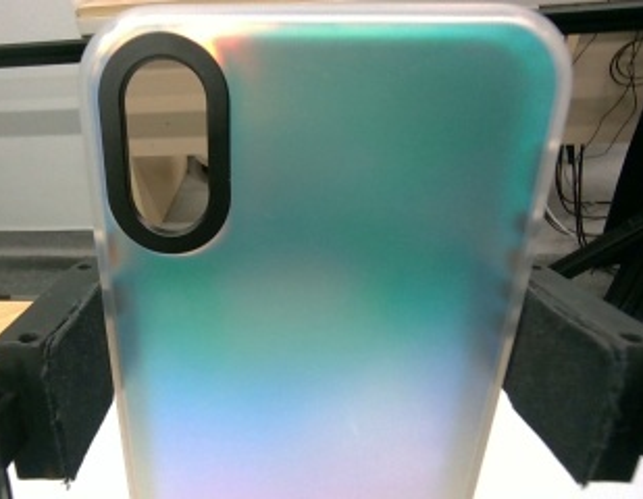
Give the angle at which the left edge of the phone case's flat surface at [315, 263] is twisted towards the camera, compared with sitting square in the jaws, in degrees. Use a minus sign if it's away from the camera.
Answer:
0
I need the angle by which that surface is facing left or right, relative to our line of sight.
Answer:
Right by 8 degrees
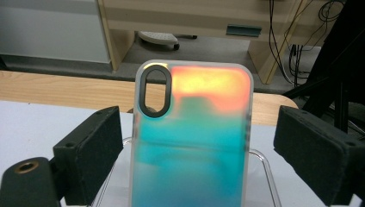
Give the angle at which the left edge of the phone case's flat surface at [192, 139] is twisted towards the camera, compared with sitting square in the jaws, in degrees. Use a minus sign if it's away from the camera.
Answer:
1
